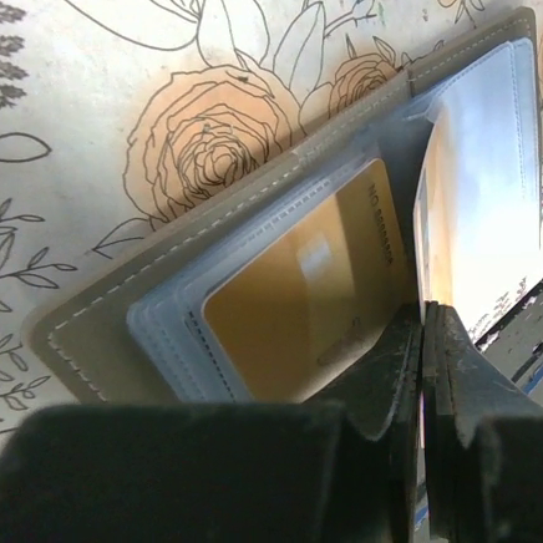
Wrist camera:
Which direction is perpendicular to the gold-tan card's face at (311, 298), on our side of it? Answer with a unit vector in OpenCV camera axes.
[0.60, 0.24, -0.76]
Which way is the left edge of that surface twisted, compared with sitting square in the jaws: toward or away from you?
toward me
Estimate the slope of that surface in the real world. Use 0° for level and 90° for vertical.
5 deg
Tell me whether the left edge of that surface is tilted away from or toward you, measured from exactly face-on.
toward me
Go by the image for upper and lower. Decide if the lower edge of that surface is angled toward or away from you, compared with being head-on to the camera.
away from me
